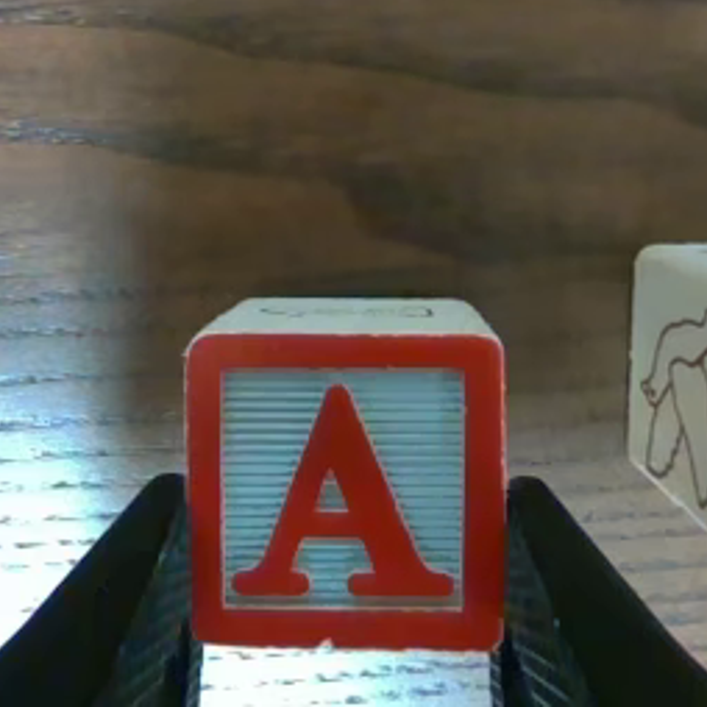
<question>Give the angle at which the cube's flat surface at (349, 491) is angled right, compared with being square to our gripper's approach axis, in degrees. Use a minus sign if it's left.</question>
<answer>0</answer>
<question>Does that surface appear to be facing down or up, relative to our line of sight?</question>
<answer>down</answer>
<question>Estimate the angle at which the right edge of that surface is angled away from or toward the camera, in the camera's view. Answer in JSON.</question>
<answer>{"direction": "away", "degrees": 1}</answer>
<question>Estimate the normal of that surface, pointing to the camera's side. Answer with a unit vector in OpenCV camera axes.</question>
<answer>[0.02, 0.15, -0.99]</answer>
